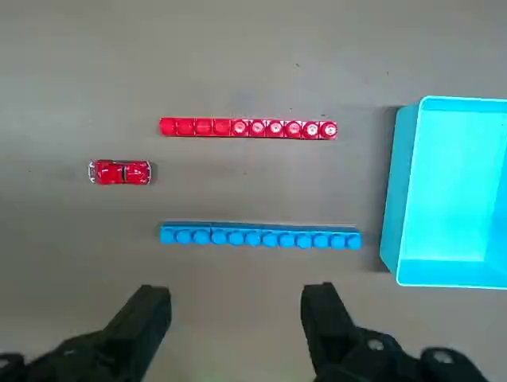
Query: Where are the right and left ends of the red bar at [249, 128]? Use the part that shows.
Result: [337, 130] and [159, 127]
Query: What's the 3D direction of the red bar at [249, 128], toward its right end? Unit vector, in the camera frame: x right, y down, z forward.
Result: [1.00, 0.01, 0.06]
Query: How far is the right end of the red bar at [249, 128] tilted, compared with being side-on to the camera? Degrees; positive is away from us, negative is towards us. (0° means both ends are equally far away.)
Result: 3
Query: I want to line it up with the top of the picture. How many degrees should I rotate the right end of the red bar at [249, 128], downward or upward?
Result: Turn it 1 deg up
